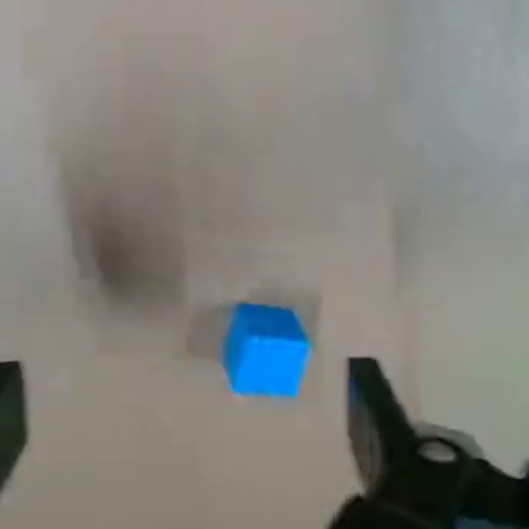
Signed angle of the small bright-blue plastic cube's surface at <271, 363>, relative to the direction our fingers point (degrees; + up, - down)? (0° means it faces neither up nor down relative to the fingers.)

-12

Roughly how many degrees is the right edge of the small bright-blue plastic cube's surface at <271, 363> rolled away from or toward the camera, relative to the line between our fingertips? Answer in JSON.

{"direction": "away", "degrees": 6}

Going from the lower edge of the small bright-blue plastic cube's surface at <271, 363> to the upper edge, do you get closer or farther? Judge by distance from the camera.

Closer.

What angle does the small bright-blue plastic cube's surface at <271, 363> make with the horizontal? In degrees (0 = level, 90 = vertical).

3 degrees.

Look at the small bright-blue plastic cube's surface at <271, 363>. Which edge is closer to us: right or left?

Left.

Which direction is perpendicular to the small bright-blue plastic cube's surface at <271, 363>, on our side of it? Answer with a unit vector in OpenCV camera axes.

[0.16, 0.48, -0.86]

